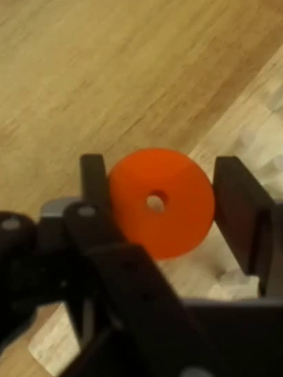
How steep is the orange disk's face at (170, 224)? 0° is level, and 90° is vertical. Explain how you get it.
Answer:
Normal (right, down, forward): x=0.12, y=-0.16, z=-0.98
Up: x=0.12, y=-0.26, z=-0.96
Result: 5 deg
